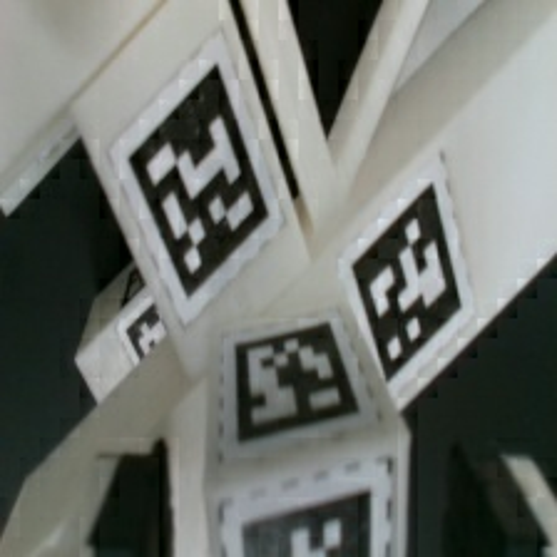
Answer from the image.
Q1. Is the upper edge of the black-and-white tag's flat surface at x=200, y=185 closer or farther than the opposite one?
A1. closer

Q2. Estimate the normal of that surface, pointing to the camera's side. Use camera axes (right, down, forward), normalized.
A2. x=0.12, y=0.36, z=-0.93

